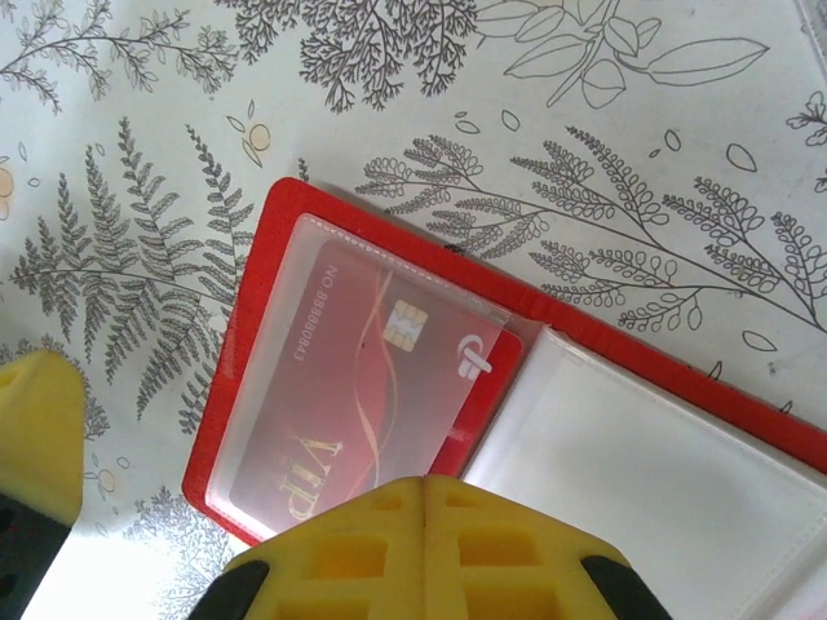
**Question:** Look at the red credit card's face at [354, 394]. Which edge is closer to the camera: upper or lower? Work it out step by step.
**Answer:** Normal (right, down, forward): x=-0.32, y=0.14, z=-0.94
Result: upper

